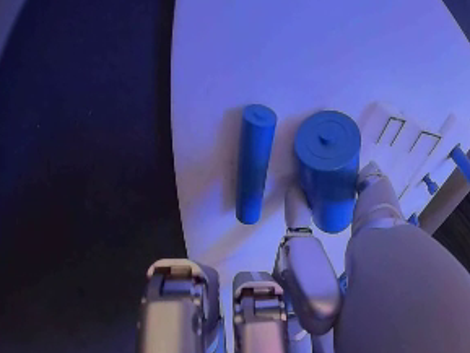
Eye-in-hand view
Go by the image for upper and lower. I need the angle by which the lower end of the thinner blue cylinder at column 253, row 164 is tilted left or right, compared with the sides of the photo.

8° left.

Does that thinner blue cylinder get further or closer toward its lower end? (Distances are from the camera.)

Further.

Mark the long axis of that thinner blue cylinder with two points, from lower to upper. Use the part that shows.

column 246, row 224 and column 263, row 105

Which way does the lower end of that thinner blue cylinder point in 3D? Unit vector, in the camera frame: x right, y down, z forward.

x=-0.06, y=0.75, z=0.66

